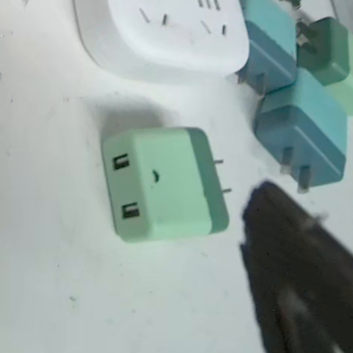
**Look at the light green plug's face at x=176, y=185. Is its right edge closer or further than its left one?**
Further.

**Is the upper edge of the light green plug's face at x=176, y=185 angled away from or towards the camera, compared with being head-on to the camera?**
Away.

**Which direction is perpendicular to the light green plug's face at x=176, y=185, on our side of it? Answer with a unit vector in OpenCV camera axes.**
(0.63, -0.18, -0.76)

